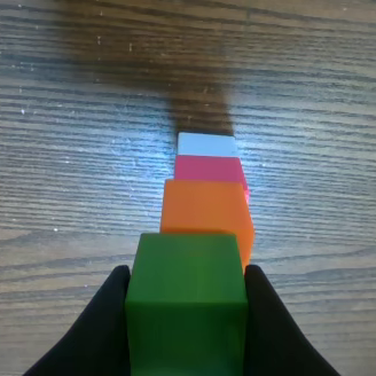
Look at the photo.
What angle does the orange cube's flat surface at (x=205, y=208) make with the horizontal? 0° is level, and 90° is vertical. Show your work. Normal (right, down, forward): x=0.05, y=-0.81, z=-0.59
Up: x=0.01, y=0.50, z=-0.87
Result: 84°
